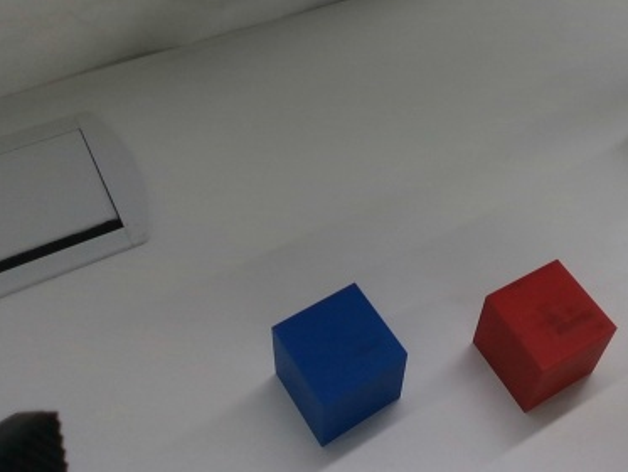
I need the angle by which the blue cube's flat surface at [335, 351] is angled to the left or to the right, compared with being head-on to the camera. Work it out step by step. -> Normal (right, down, forward): (-0.02, -0.50, -0.86)
Result: 0 degrees
